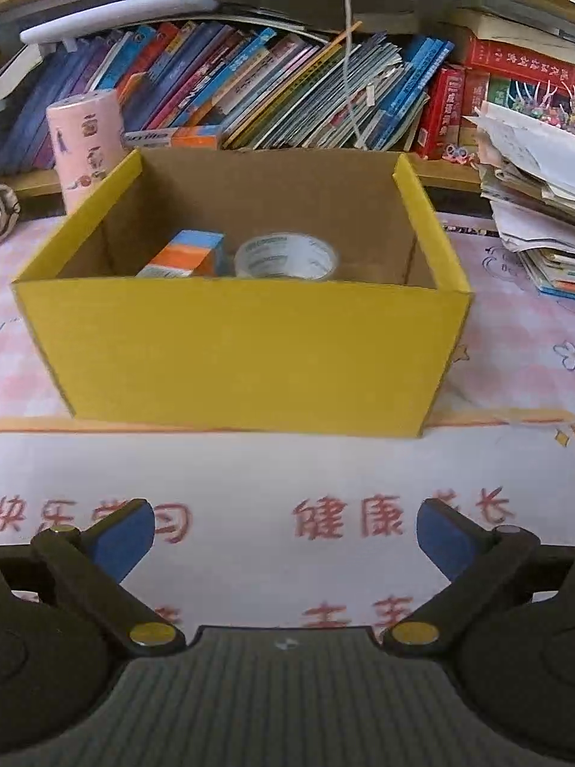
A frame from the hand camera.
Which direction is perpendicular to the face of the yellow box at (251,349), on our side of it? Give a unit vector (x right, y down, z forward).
(-0.05, 0.74, -0.67)
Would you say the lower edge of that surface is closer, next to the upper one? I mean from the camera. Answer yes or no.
no
